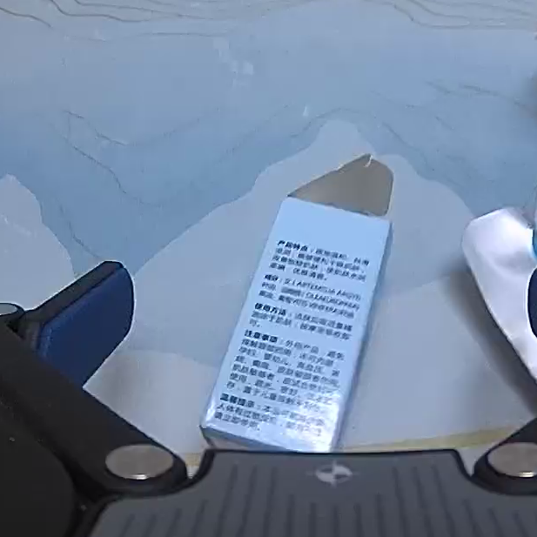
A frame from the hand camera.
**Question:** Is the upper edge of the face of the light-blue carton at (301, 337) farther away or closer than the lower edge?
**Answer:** farther away

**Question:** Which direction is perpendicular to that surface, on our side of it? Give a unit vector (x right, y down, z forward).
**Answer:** [-0.03, -0.48, -0.88]

